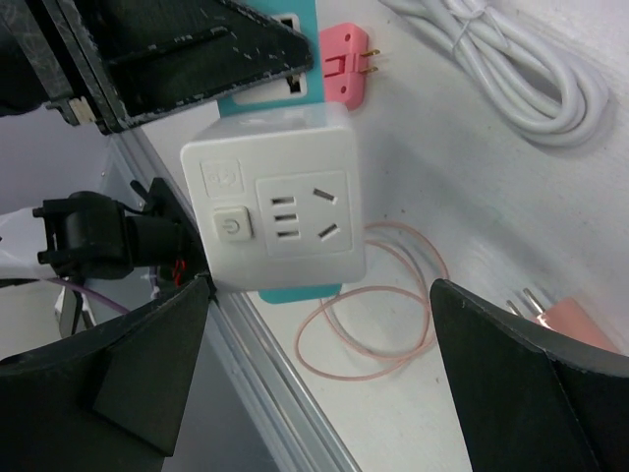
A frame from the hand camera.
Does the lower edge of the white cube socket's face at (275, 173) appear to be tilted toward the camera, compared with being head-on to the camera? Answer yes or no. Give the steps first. Normal (right, down, forward): (-0.04, 0.39, -0.92)
Result: no
